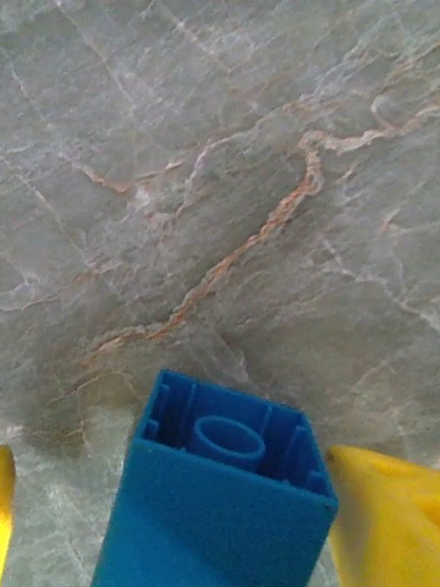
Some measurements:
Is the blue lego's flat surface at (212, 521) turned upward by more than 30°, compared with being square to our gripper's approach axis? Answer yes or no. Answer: No.
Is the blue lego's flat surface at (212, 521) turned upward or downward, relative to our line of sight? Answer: Downward.
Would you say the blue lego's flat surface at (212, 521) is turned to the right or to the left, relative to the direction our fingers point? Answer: To the left.
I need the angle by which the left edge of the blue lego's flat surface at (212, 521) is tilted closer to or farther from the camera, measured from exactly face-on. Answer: 4° farther from the camera.
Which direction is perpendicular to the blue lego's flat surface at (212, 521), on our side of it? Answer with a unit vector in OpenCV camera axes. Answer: [-0.03, 0.14, -0.99]
